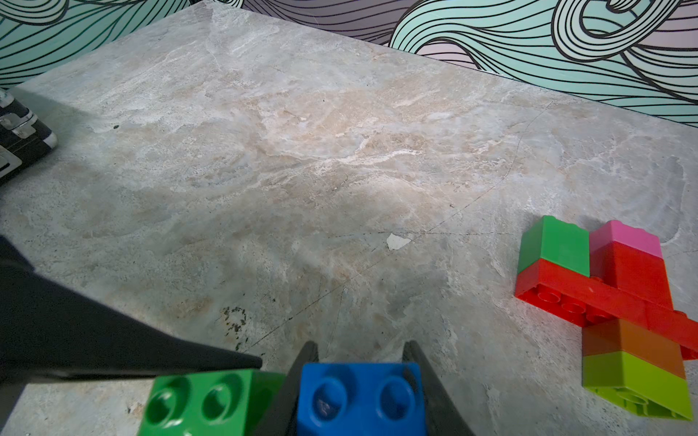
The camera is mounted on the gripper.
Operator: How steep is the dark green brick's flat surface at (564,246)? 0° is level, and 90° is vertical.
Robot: 0 degrees
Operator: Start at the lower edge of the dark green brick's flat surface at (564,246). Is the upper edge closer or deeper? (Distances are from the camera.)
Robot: Deeper
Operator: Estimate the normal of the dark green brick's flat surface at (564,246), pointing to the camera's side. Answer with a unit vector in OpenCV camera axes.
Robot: x=0.01, y=-0.55, z=-0.83
